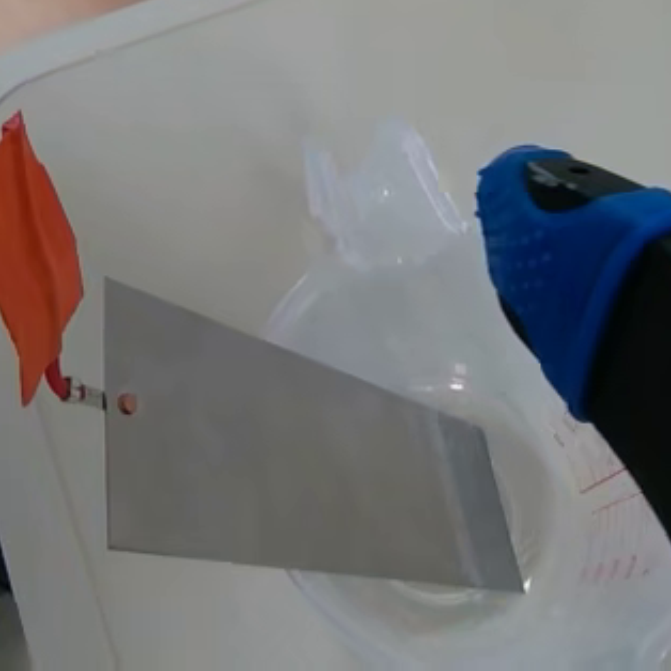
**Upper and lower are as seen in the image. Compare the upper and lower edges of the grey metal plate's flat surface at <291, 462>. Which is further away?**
Upper.

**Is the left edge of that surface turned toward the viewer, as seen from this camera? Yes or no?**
Yes.

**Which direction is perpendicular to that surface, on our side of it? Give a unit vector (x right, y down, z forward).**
[0.83, -0.34, -0.44]

